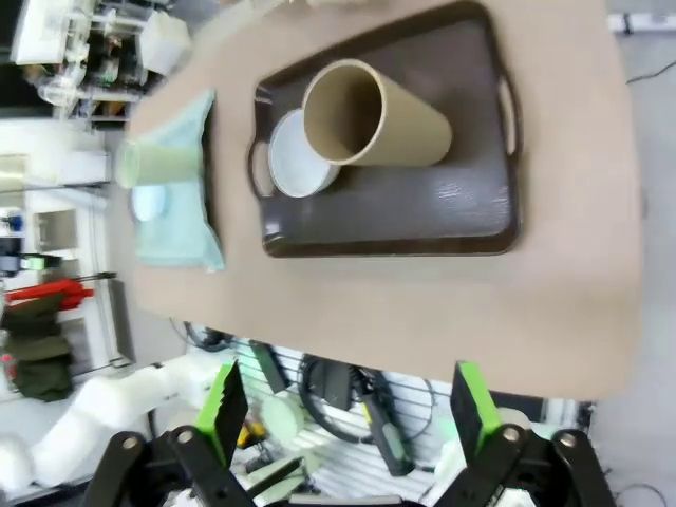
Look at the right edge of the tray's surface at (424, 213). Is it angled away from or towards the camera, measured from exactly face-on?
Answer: Towards.
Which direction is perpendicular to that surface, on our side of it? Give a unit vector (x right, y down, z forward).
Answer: x=-0.64, y=0.10, z=-0.77
